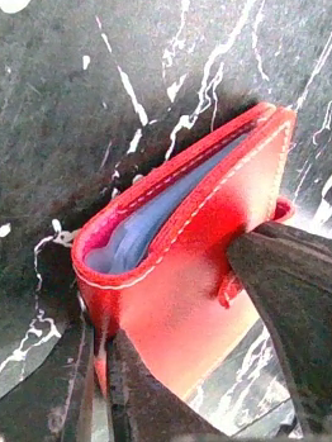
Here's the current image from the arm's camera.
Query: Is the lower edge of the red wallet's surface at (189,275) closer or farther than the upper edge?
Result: Farther.
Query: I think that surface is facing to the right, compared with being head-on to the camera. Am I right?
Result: Yes.
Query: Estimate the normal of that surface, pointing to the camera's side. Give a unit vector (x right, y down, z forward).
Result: x=0.76, y=0.45, z=-0.47
